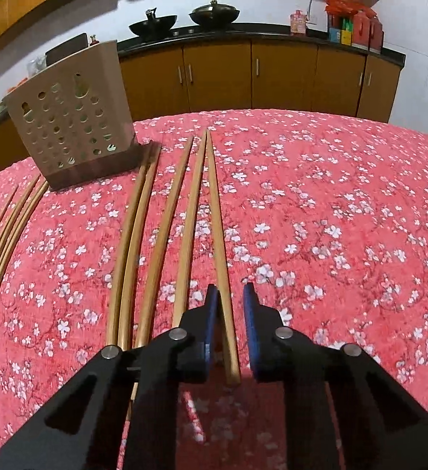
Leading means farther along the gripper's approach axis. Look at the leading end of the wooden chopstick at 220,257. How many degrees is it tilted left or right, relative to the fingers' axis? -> 8 degrees left
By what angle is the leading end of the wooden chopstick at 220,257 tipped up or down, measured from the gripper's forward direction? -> 37 degrees up
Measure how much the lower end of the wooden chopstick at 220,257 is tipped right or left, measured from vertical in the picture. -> 6 degrees right
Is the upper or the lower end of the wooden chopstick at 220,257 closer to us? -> the lower end
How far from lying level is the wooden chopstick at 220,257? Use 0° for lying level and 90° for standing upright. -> 0 degrees
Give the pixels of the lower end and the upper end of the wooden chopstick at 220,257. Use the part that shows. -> 235,384 and 208,129
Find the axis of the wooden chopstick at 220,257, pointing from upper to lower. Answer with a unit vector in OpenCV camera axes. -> [0.07, 0.78, -0.62]
